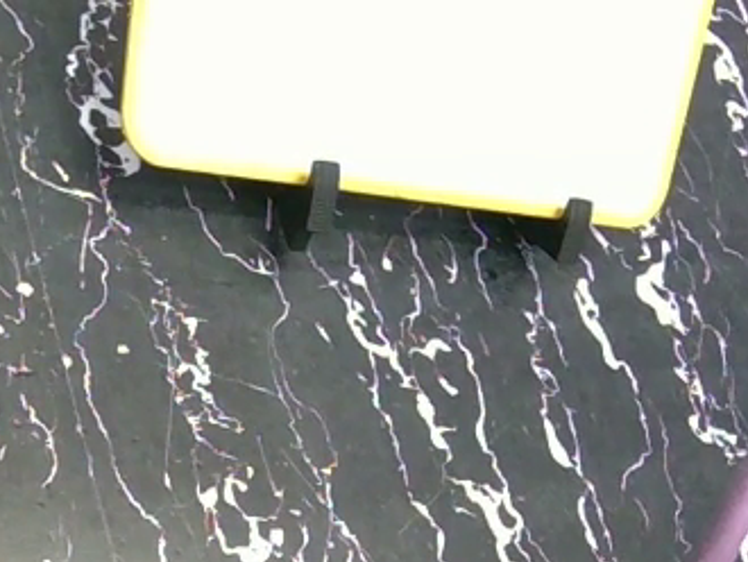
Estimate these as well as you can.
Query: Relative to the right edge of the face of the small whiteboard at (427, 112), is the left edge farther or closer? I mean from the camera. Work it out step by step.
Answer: Normal (right, down, forward): x=0.55, y=-0.01, z=-0.83
Result: Closer.
